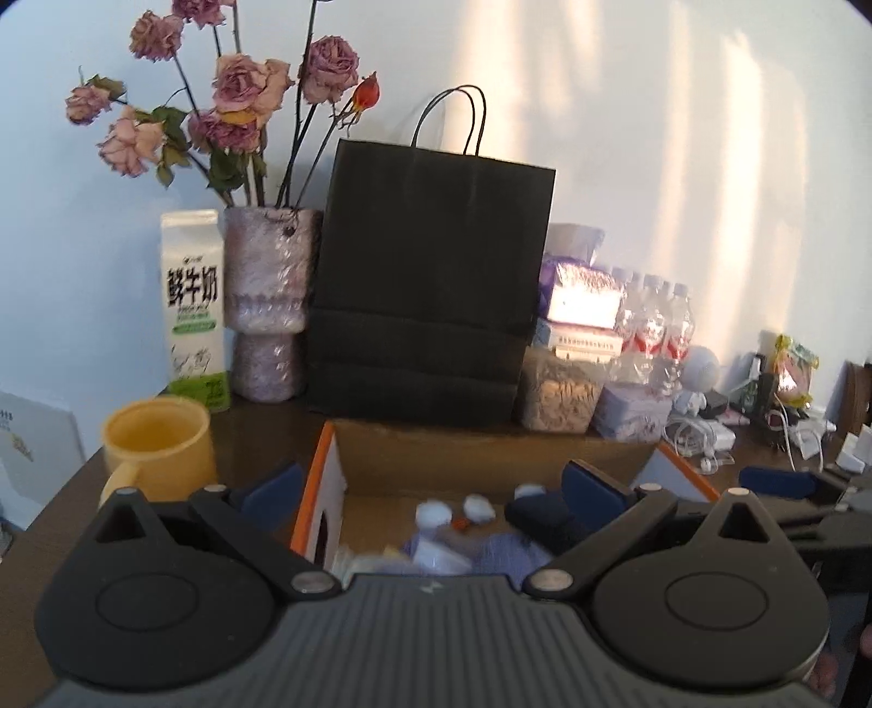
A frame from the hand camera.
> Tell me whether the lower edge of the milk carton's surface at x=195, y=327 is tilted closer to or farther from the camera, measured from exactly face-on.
farther from the camera
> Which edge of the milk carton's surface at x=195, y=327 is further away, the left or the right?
the right edge
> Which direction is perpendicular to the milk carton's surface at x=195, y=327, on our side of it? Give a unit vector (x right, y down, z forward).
[0.66, 0.30, -0.68]
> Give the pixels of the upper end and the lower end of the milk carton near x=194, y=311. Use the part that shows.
x=196, y=210 and x=201, y=413
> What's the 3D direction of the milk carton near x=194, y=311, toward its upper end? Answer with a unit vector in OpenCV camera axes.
[0.11, -0.95, -0.28]
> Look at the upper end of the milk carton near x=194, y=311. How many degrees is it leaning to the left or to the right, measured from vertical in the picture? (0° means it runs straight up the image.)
2 degrees to the left
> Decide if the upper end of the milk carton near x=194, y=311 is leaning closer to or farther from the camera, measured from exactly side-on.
closer to the camera
